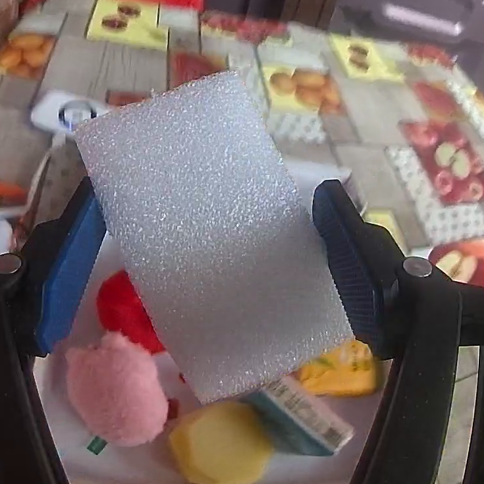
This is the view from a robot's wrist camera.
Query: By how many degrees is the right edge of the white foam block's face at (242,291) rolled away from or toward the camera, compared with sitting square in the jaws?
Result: 6 deg away
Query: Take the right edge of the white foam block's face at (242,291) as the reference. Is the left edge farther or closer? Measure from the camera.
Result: closer
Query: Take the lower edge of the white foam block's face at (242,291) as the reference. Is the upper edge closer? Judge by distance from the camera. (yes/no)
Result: yes
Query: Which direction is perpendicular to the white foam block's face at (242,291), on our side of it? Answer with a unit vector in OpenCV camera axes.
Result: [0.21, 0.11, -0.97]
